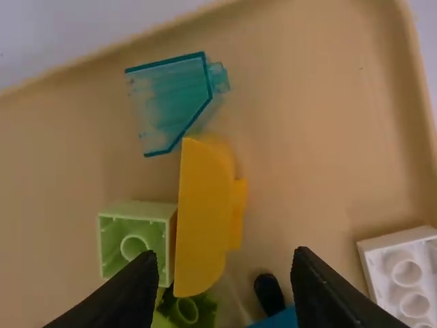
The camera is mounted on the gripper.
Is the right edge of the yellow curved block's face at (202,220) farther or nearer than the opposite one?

Nearer.

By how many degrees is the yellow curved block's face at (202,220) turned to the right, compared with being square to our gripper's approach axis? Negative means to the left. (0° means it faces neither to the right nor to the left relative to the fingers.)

-6

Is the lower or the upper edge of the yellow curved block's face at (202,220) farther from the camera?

Lower.

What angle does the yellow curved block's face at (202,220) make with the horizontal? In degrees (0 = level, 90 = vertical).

1°.

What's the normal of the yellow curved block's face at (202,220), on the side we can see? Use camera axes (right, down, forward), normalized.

[-0.13, 0.20, -0.97]

